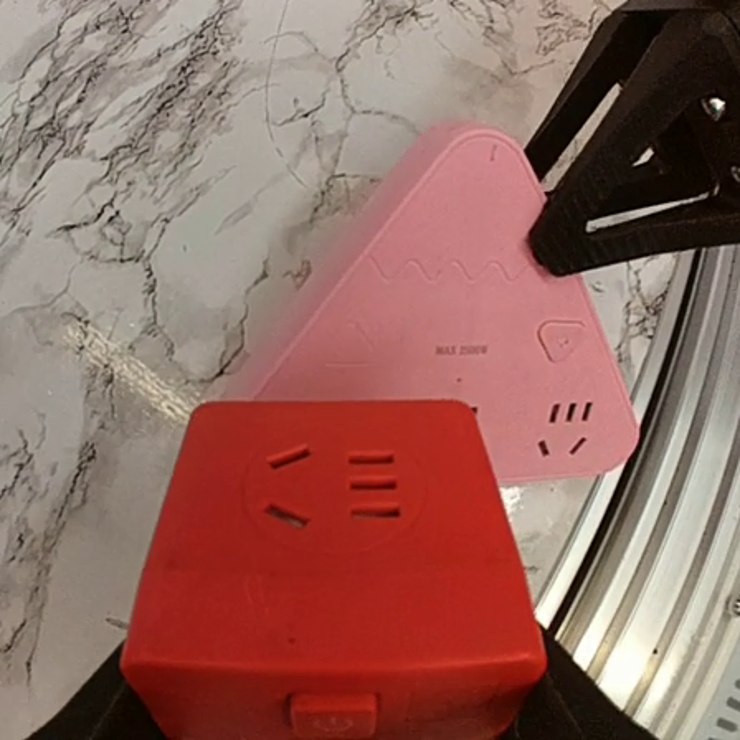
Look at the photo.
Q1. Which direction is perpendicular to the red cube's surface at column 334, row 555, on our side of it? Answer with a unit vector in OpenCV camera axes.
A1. [0.04, -0.84, -0.54]

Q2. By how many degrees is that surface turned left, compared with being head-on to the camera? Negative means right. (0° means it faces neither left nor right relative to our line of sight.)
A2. 0

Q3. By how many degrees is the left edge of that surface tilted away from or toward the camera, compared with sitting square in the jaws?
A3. Toward the camera by 1 degree

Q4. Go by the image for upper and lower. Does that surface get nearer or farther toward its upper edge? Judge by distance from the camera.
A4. Farther

